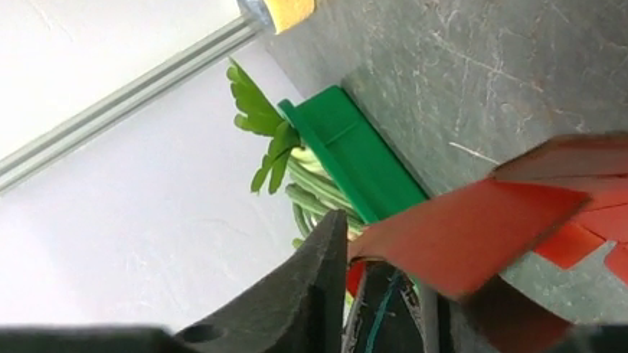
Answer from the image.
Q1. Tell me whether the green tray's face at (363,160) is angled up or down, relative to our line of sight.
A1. Up

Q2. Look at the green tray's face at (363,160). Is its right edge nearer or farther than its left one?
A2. Farther

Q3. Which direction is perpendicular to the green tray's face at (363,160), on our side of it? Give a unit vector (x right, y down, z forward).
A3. [0.09, -0.32, -0.94]

